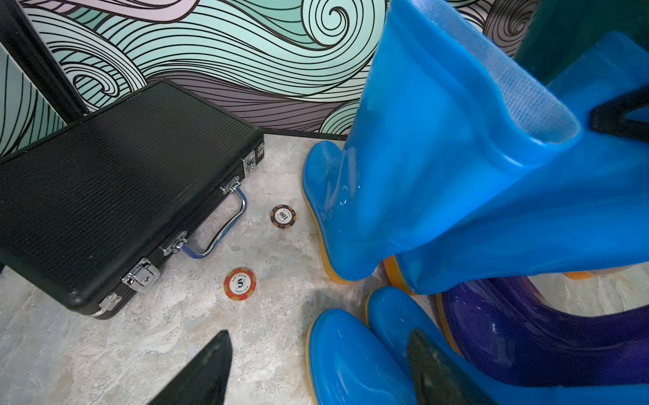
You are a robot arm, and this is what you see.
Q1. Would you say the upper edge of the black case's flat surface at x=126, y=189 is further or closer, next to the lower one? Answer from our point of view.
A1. Further.

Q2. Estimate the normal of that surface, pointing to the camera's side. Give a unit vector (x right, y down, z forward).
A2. (0.21, -0.56, -0.80)

